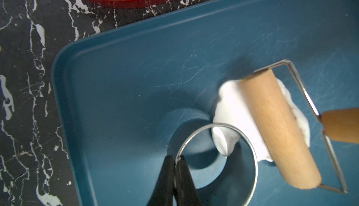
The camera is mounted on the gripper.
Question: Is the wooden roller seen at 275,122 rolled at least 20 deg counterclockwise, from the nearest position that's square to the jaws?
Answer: Yep.

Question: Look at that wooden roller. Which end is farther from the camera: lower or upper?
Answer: Lower.

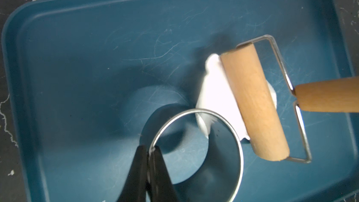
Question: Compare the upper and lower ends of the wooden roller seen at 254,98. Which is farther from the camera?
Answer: Lower.

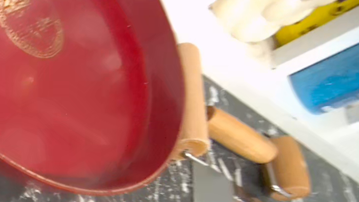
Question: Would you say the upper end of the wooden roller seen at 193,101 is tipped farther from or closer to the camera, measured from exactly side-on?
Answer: Farther.

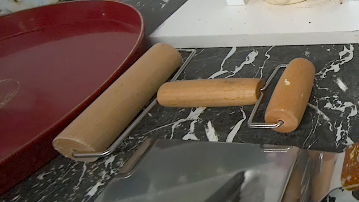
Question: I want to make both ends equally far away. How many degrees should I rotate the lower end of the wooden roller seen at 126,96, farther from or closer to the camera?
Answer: Turn it farther from the camera by 32 deg.

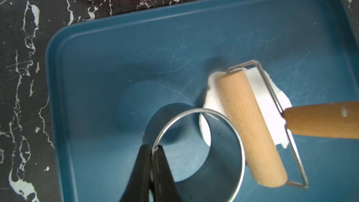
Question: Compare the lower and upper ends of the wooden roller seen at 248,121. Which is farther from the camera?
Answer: Lower.

